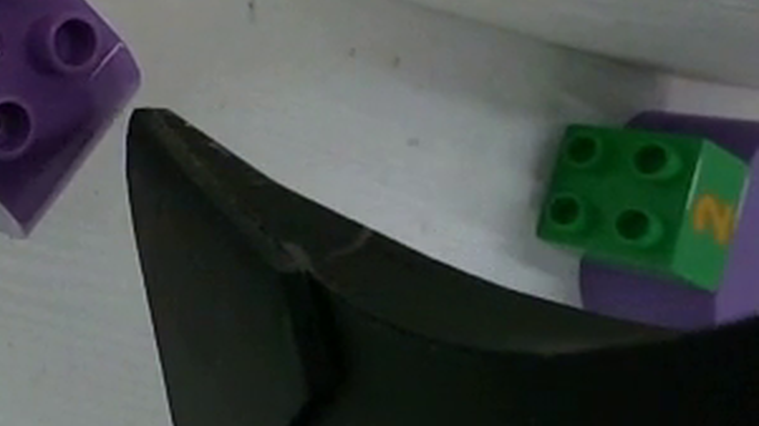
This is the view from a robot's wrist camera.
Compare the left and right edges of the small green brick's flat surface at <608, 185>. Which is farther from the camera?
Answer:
Left
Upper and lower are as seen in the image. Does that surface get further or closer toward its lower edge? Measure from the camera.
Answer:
Closer
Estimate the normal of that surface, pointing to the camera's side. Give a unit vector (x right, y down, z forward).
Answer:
(-0.59, -0.22, -0.78)
